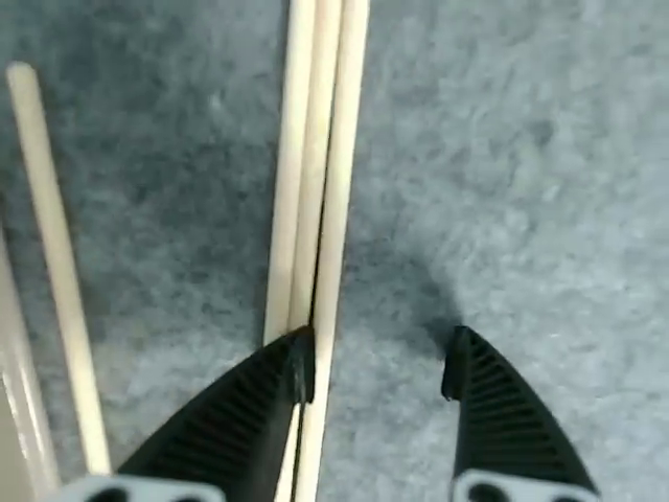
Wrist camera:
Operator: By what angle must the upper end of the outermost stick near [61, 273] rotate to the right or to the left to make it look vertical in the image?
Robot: turn it 11 degrees right
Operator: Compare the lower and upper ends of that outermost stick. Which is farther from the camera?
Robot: lower
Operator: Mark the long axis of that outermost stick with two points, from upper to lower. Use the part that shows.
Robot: [21, 63] and [102, 475]
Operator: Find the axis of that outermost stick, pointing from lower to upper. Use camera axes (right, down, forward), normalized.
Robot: x=-0.07, y=-0.97, z=-0.22
